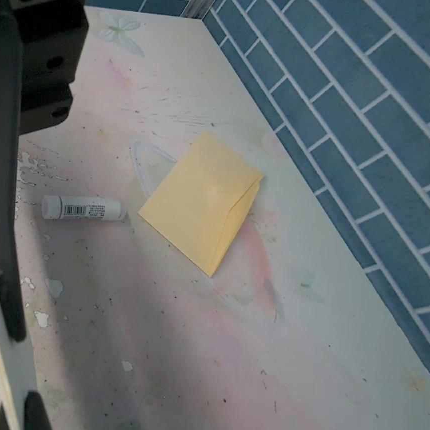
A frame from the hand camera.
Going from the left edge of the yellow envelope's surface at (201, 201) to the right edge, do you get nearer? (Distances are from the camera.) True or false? False
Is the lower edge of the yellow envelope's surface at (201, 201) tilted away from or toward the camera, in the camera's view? Toward
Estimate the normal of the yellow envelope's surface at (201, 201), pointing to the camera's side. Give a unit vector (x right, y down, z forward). [0.61, -0.49, -0.62]
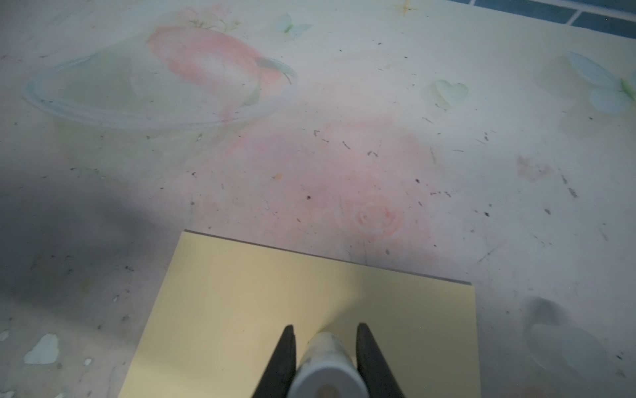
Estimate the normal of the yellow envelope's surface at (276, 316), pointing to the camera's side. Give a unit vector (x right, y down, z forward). [-0.01, -0.41, -0.91]
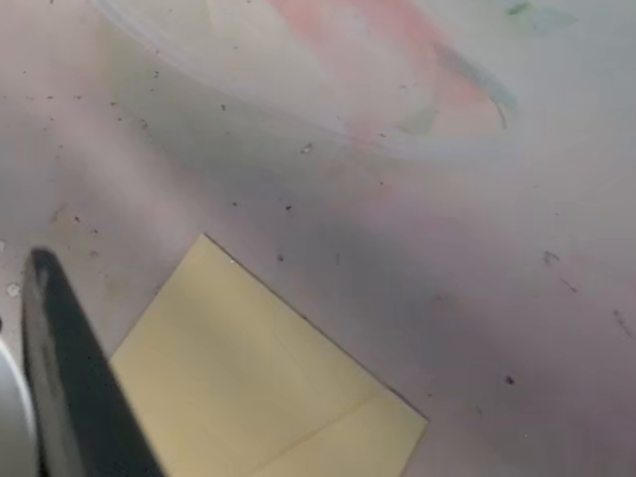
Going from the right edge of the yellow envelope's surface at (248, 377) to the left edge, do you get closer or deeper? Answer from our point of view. Closer
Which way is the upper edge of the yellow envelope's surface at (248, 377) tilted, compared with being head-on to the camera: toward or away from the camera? Away
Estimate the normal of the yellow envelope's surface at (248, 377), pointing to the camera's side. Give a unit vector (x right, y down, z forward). [0.21, -0.39, -0.90]
